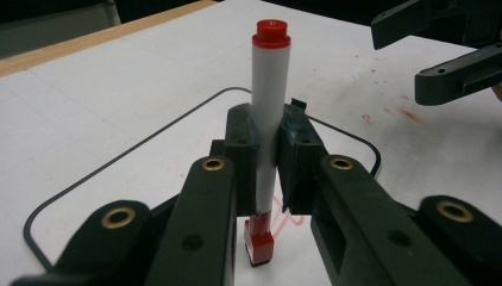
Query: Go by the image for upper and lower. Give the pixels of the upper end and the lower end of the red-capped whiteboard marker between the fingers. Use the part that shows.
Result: (274, 19) and (258, 265)
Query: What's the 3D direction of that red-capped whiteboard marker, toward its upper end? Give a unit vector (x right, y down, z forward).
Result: [0.03, -0.88, -0.47]
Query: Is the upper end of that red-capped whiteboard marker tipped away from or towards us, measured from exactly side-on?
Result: towards
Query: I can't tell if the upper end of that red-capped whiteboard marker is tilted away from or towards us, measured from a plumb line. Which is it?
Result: away
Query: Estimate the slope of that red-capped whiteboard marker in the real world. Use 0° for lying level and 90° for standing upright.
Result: 75°
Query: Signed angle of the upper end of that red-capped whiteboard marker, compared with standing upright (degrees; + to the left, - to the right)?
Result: 2
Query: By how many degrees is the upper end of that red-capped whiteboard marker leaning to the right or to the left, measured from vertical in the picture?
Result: 4° right
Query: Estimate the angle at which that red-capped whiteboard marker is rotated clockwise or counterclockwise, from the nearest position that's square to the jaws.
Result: 2° CW
